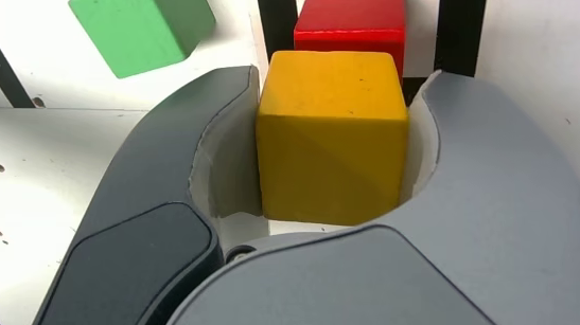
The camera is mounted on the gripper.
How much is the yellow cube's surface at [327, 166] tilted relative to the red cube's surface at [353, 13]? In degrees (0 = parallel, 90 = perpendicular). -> 78°
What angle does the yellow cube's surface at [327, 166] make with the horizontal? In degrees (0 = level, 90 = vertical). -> 11°
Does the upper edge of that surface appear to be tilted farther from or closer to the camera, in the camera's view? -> Closer to the camera
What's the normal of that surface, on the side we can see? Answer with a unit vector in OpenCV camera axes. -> [-0.14, 0.56, -0.82]
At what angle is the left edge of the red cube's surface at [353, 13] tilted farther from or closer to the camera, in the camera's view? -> 4° farther from the camera
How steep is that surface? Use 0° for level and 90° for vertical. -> 89°
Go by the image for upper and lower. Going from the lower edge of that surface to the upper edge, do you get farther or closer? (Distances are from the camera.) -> Farther
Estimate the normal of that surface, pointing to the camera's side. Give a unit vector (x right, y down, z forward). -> [-0.10, -0.70, -0.70]
